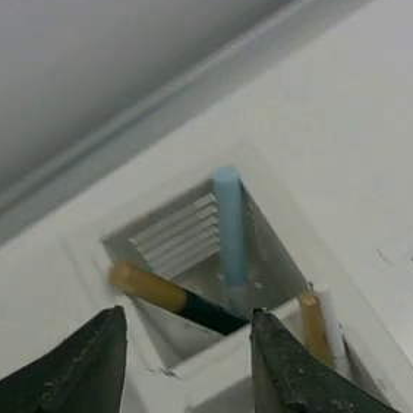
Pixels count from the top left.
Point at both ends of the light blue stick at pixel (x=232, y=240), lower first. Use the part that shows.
(x=238, y=314) and (x=227, y=166)
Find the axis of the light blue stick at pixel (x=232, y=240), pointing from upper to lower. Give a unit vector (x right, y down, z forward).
(0.09, 0.85, 0.52)
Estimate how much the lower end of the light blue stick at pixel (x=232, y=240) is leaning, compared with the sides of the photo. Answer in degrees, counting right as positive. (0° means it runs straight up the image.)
4
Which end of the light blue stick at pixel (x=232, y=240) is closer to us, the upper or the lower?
upper
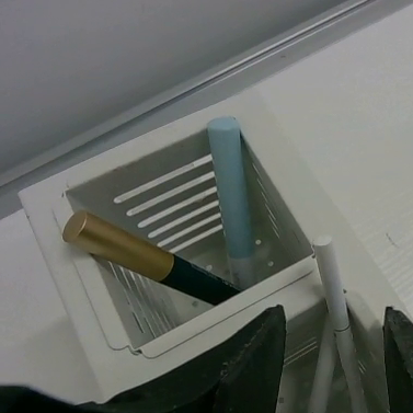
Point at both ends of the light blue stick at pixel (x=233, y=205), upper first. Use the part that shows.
(x=220, y=117) and (x=246, y=288)
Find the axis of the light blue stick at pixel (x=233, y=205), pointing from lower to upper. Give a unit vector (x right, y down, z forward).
(-0.14, -0.85, -0.50)
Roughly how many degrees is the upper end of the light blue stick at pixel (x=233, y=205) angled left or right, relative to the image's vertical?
8° left
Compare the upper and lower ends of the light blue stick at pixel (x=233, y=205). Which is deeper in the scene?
lower
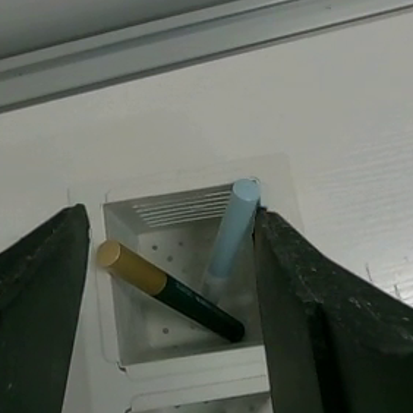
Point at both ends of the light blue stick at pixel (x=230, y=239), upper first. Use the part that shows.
(x=251, y=179) and (x=208, y=299)
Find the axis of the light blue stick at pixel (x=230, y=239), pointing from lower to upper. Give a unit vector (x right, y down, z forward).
(0.19, -0.63, -0.75)
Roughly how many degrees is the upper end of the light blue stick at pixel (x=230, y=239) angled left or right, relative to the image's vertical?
20° right
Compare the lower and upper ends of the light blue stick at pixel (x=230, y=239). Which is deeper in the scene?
lower
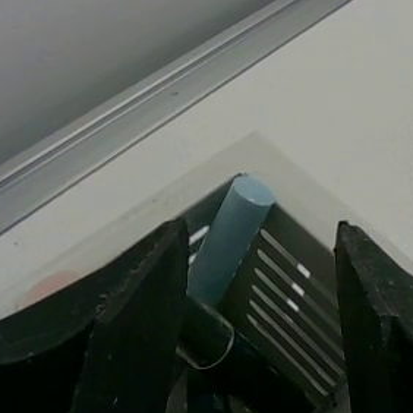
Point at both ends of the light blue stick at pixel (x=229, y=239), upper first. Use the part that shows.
(x=258, y=180) and (x=198, y=300)
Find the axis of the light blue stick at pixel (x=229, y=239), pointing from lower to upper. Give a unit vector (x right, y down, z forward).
(0.35, -0.77, -0.54)
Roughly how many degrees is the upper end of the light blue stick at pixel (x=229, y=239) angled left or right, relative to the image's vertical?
27° right
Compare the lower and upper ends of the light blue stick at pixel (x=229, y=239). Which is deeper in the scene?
lower
